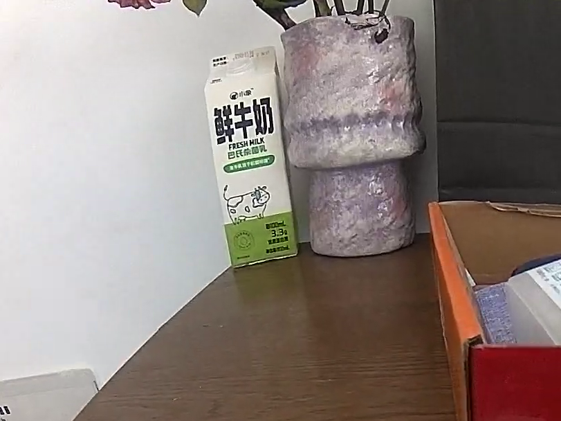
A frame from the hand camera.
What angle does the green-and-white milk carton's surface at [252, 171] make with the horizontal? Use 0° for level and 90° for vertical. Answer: 88°
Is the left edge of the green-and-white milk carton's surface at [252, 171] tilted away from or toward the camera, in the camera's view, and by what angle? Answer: away from the camera by 8°
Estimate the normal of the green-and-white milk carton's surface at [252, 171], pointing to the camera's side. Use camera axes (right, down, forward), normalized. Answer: (-0.08, 0.15, -0.98)
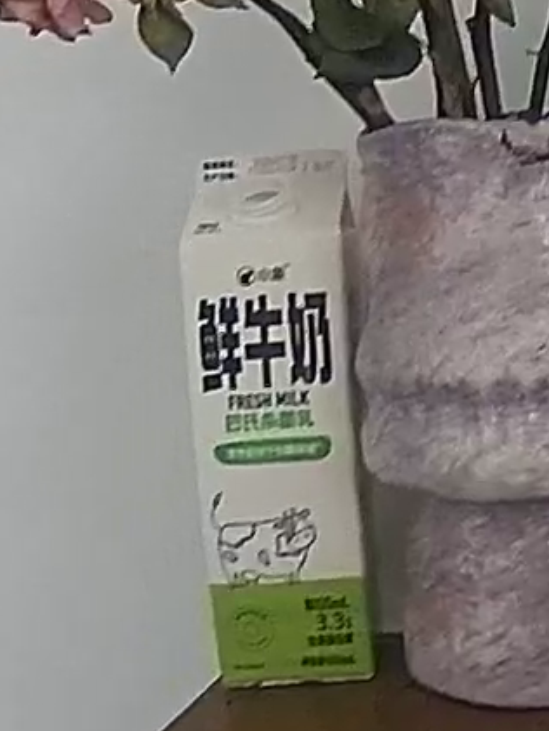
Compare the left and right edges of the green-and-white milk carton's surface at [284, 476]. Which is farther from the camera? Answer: the left edge
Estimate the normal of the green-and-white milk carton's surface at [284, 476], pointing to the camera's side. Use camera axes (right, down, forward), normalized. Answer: (-0.18, 0.13, -0.98)
